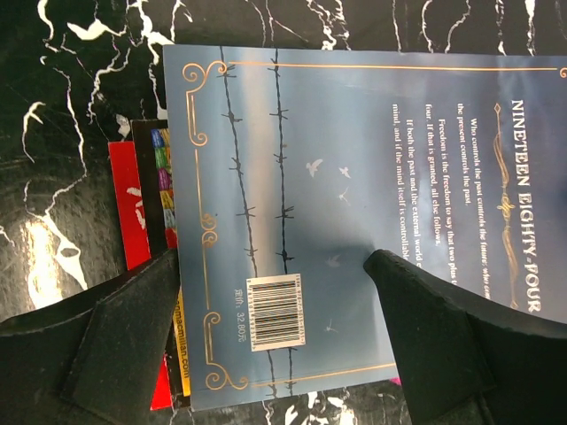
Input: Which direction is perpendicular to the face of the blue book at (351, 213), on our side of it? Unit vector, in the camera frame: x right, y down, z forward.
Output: (0.19, 0.00, -0.98)
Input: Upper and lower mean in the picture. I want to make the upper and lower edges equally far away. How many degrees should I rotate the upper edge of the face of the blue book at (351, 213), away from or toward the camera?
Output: 0°.
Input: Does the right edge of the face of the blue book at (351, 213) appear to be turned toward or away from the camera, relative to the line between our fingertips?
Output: Away from the camera.
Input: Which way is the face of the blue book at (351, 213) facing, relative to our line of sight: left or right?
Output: Right.
